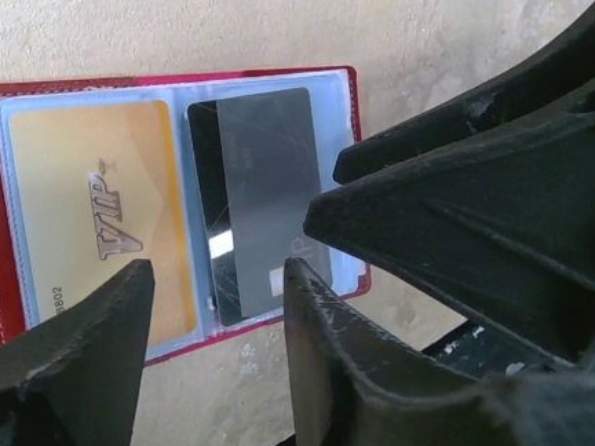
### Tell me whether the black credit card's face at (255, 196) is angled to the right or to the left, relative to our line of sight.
Right

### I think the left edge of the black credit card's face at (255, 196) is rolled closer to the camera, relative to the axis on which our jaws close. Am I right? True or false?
True

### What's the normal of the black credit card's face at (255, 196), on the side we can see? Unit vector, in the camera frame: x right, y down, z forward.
x=0.57, y=0.11, z=-0.82

